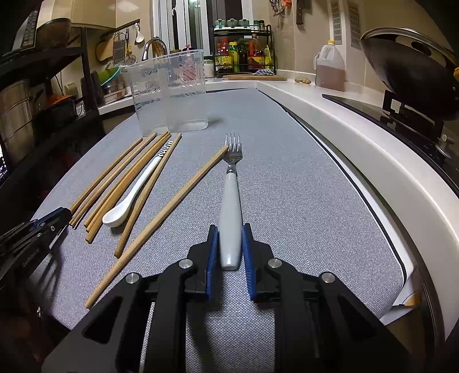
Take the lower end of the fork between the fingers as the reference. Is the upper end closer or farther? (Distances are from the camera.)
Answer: Farther.
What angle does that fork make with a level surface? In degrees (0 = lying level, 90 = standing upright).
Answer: 4 degrees.
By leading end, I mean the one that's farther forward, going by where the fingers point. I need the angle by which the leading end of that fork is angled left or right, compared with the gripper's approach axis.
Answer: 2 degrees right.
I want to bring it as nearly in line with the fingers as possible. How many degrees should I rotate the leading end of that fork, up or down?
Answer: Turn it 21 degrees down.
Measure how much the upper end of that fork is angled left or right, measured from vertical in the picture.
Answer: 2 degrees right.
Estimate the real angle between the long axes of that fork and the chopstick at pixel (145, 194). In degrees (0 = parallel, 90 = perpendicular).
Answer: 3 degrees.
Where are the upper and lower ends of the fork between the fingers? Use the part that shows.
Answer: (233, 133) and (228, 270)
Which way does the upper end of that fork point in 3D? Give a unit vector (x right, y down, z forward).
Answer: x=0.03, y=-0.58, z=0.81
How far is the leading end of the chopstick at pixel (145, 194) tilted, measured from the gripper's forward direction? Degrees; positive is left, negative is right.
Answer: -1
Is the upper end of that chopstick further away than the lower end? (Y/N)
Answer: Y
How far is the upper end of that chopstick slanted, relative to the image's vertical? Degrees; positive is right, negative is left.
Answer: 28
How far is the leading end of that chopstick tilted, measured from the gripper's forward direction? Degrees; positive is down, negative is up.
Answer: -24
